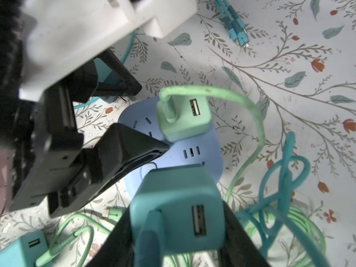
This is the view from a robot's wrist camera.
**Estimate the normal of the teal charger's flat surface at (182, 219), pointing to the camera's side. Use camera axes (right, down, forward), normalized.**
(0.02, 0.02, -1.00)

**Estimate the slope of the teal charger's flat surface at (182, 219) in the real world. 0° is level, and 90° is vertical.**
9°

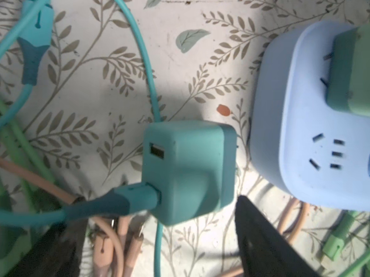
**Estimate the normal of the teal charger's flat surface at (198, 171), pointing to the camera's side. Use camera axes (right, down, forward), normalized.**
(0.51, 0.21, -0.84)

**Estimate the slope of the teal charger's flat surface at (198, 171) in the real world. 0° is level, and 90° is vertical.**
13°

